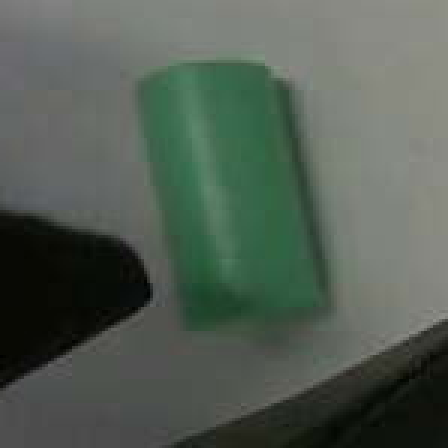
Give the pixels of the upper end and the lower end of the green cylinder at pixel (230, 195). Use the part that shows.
(204, 62) and (255, 325)

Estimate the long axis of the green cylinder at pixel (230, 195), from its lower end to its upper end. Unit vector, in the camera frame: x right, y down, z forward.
x=-0.17, y=-0.97, z=0.14

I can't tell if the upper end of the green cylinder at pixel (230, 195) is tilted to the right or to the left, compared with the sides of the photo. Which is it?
left

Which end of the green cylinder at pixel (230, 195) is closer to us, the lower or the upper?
the lower end

